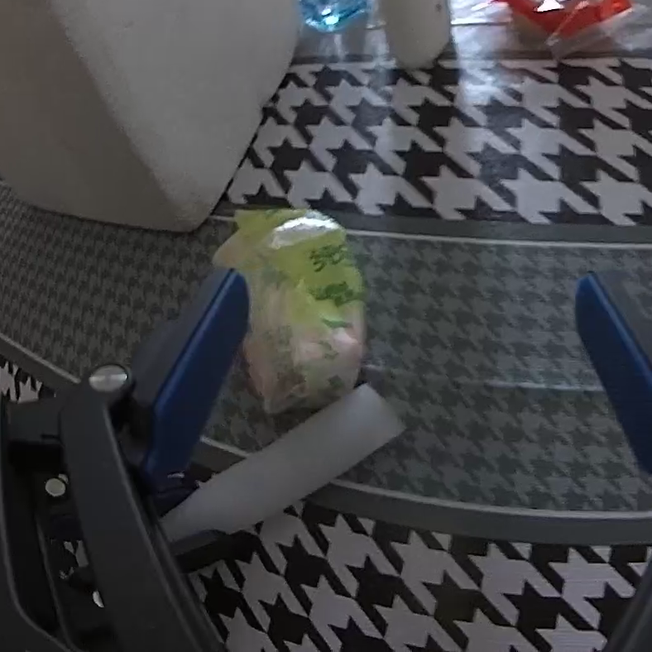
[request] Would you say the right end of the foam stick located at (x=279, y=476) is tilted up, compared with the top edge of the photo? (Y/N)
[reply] Y
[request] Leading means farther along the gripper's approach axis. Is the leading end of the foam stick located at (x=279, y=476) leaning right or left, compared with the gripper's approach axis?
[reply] Right.
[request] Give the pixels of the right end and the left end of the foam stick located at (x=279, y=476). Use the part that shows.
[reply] (x=387, y=402) and (x=167, y=539)
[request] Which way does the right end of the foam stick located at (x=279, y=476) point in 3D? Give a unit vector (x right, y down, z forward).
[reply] x=0.80, y=-0.59, z=-0.06
